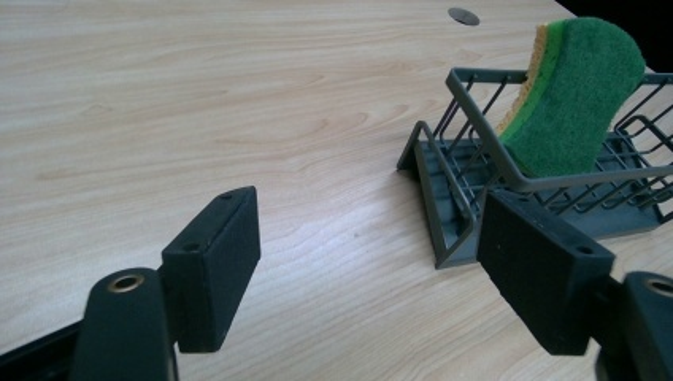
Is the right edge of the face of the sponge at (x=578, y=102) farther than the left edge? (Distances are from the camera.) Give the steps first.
Normal (right, down, forward): [0.25, 0.28, -0.93]
Result: yes

